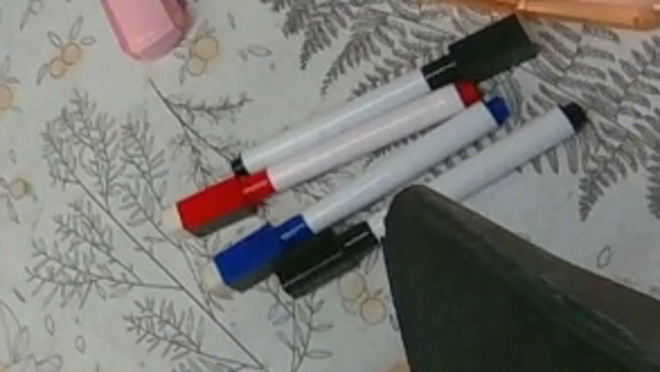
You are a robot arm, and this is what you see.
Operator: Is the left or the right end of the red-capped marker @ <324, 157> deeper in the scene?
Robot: Left
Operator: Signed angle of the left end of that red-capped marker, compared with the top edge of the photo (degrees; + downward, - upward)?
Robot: 24
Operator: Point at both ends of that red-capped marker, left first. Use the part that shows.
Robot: <179, 223> and <476, 88>
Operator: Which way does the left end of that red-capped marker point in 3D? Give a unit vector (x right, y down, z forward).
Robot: (-0.90, 0.41, 0.16)
